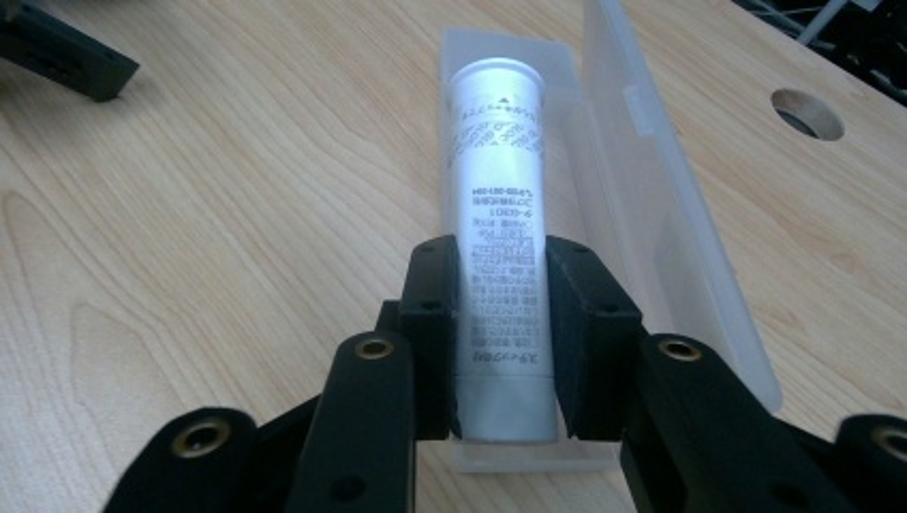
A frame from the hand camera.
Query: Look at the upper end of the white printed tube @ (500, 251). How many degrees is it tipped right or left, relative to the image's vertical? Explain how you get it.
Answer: Ends: upper (493, 59); lower (507, 441)
Result: 2° left
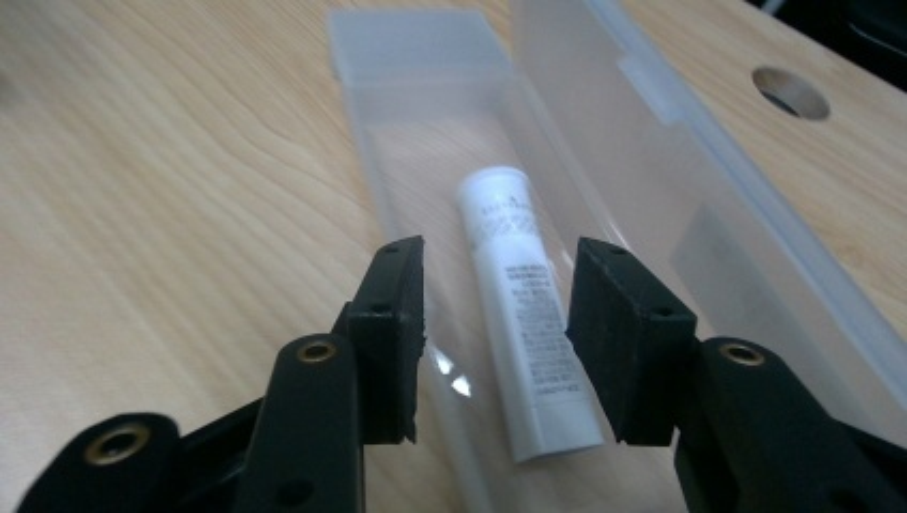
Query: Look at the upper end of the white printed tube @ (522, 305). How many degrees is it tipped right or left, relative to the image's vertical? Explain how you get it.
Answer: Ends: upper (488, 168); lower (558, 453)
Result: 14° left
